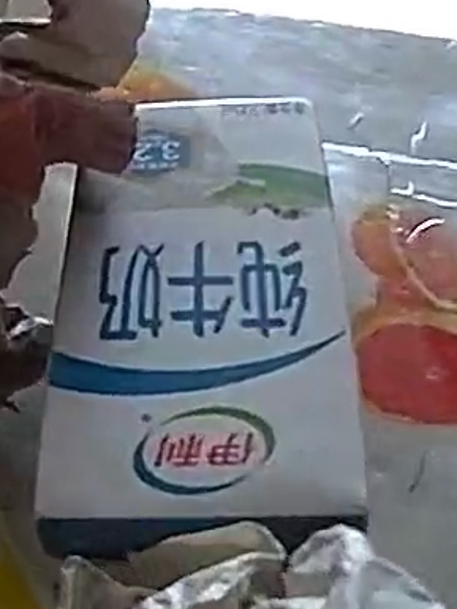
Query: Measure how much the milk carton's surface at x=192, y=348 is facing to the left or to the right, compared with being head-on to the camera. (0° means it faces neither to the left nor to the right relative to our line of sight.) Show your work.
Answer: Normal (right, down, forward): [-0.02, -0.70, -0.71]
Result: 4 degrees to the left
